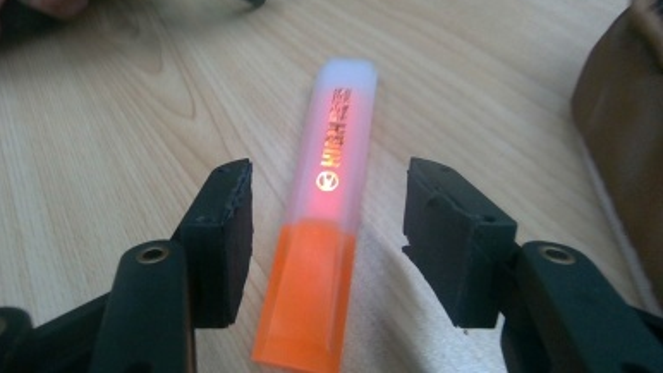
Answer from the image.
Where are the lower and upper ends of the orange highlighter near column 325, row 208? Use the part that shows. column 297, row 371 and column 350, row 58
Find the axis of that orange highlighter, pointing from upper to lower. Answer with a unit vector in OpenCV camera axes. (-0.14, 0.85, -0.50)
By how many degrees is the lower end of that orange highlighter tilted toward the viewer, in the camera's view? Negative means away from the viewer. 32
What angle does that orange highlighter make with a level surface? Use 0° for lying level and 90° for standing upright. 2 degrees.
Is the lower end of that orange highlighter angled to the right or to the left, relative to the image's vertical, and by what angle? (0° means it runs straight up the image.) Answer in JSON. {"direction": "left", "degrees": 10}
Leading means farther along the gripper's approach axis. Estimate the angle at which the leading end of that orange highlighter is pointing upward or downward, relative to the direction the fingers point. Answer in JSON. {"direction": "up", "degrees": 39}
